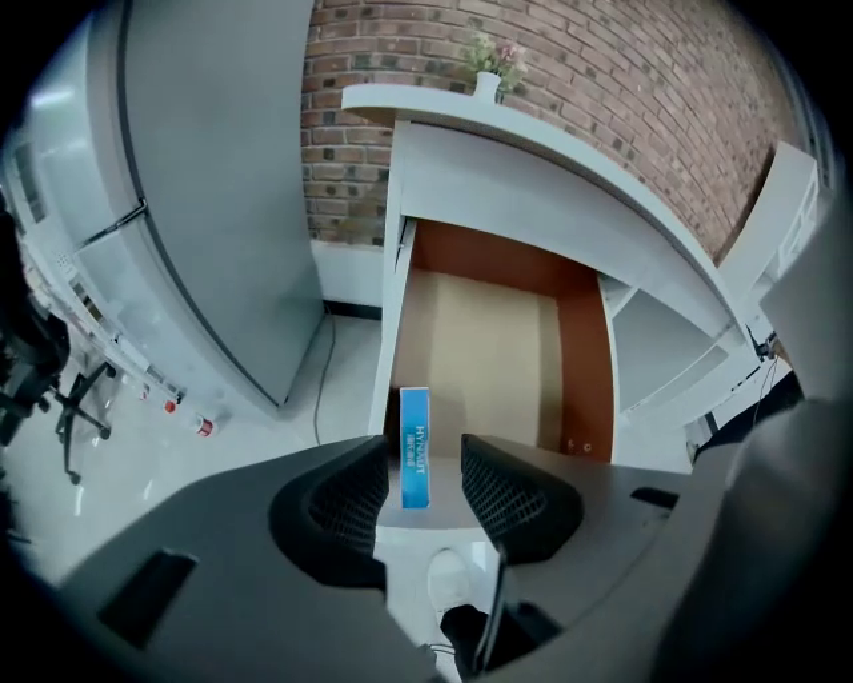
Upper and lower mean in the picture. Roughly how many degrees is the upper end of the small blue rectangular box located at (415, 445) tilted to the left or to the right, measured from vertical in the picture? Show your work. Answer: Ends: upper (416, 387); lower (414, 509)
Result: 1 degree right
